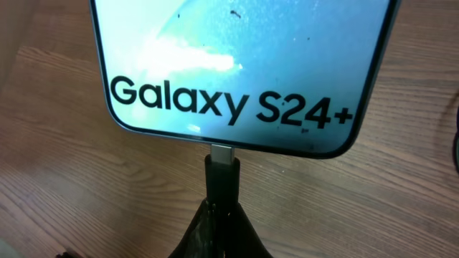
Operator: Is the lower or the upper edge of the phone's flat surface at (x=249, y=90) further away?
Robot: lower
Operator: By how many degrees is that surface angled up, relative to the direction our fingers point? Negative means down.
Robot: 2
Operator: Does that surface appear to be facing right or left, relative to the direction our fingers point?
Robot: left
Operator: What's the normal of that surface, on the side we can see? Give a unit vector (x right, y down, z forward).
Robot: [-0.20, 0.38, -0.90]
